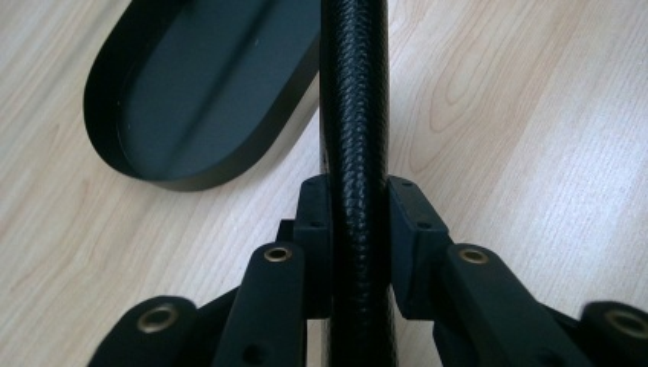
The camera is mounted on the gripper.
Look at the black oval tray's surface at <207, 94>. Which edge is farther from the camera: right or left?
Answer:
Left.
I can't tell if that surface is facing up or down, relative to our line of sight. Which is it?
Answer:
Up.
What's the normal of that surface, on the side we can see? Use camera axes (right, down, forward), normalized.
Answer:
(-0.20, -0.23, -0.95)
